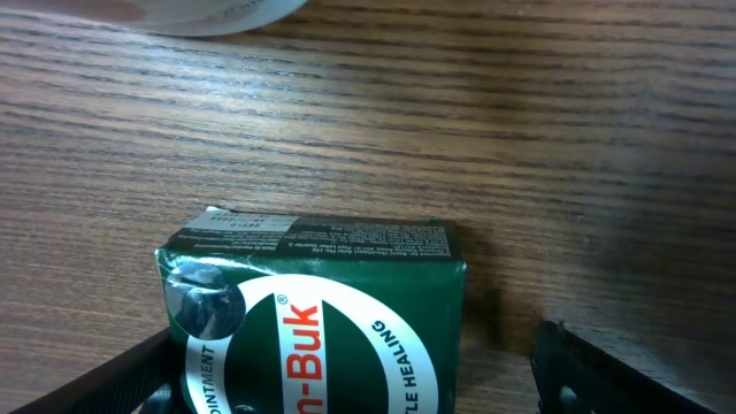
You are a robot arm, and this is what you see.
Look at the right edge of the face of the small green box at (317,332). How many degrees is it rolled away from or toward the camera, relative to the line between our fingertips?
Toward by 4°
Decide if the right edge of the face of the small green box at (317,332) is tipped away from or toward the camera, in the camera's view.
Toward
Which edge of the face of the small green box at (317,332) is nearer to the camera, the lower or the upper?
Upper
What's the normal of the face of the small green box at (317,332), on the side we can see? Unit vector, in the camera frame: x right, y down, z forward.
[-0.07, 0.22, -0.97]
